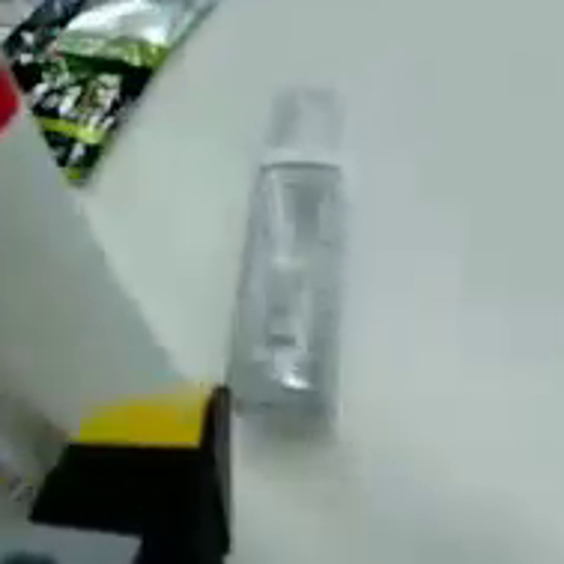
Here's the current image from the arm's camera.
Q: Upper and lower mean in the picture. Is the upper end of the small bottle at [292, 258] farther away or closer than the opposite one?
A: Farther away
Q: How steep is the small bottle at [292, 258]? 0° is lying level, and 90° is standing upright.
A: 0°
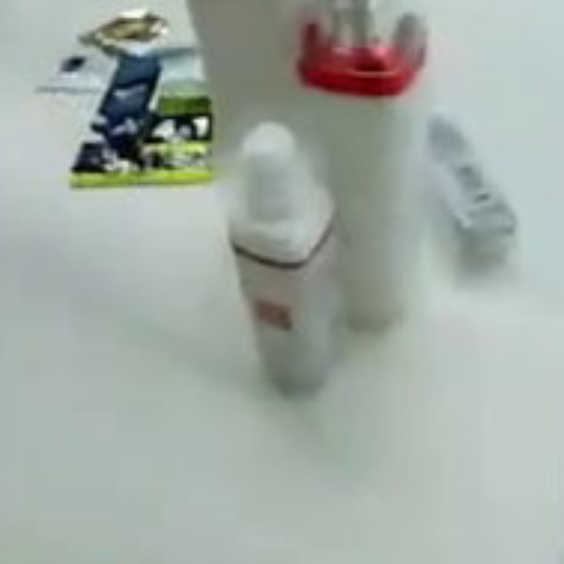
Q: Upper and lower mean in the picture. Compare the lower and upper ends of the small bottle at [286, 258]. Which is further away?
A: The lower end
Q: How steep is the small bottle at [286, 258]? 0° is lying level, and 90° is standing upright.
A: 83°
